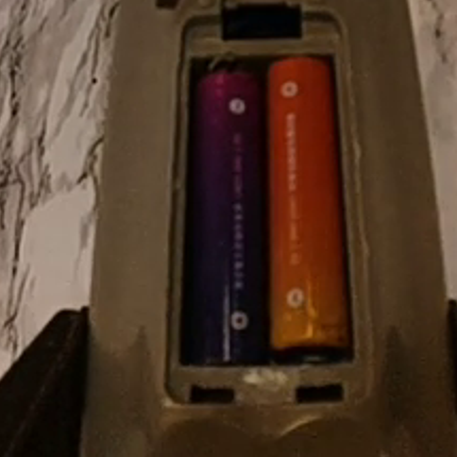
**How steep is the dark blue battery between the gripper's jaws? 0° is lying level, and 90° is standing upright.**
3°

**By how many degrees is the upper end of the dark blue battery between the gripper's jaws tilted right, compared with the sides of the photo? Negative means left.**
1

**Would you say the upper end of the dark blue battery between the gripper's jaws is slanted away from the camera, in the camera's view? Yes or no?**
Yes

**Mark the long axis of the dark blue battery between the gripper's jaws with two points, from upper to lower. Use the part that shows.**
x=229, y=70 and x=224, y=365

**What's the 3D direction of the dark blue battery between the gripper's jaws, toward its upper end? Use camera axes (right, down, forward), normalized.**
x=0.02, y=-0.96, z=0.30

